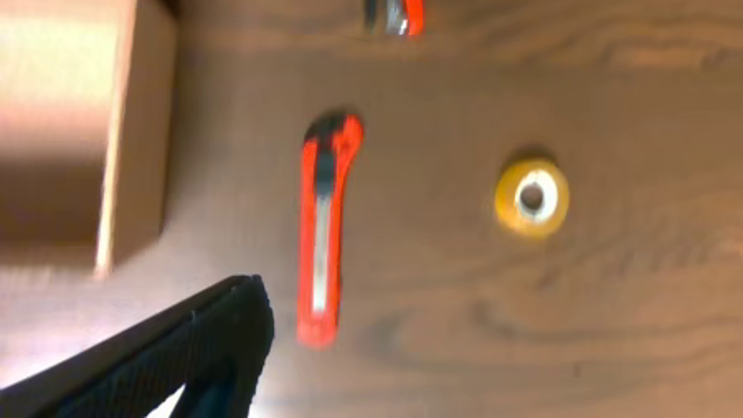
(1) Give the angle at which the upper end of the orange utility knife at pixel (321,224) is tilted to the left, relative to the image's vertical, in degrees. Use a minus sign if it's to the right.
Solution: -3
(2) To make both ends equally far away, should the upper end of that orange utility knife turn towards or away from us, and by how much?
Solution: Turn it 9° away from us
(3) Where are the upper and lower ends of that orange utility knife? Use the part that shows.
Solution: (328,111) and (314,346)
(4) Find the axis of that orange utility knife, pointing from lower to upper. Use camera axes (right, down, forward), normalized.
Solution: x=0.04, y=-0.99, z=-0.12
